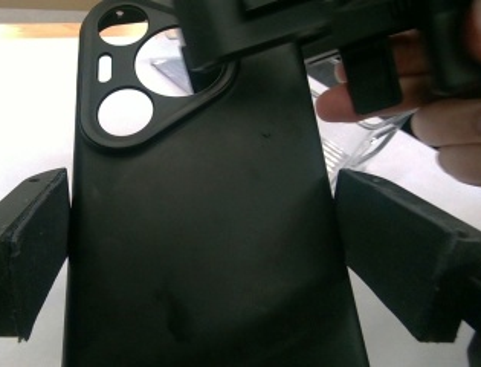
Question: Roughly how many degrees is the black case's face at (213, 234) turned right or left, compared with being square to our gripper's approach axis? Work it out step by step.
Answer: Normal (right, down, forward): (0.16, -0.26, -0.95)
Fingers: (-0.21, -0.30, 0.93)
Result: 3° left

